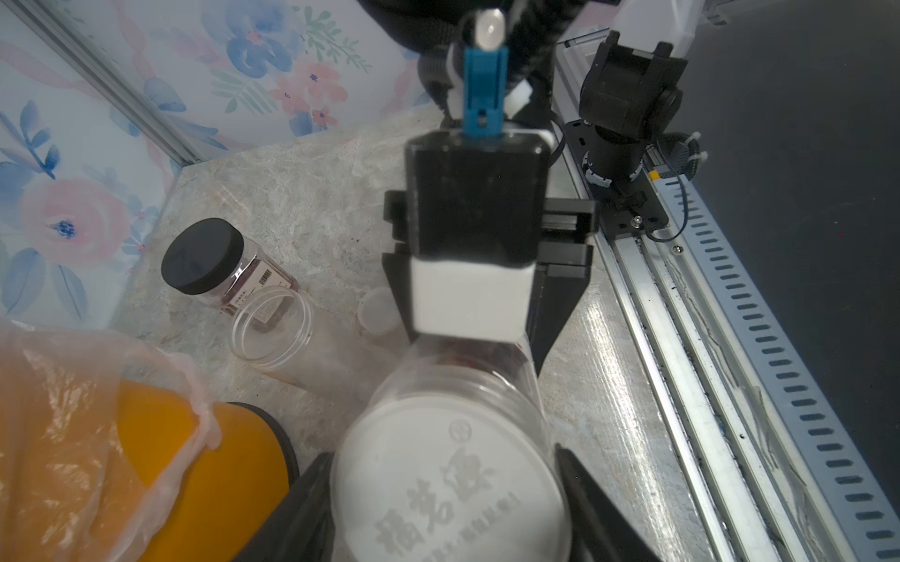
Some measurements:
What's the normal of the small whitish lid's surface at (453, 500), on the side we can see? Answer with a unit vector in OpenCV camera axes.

[-0.10, 0.04, -0.99]

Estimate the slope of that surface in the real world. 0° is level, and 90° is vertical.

31°

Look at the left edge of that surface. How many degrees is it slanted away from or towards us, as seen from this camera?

away from us by 6°

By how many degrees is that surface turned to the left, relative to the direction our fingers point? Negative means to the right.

7

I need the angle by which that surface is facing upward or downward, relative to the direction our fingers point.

upward by 23°

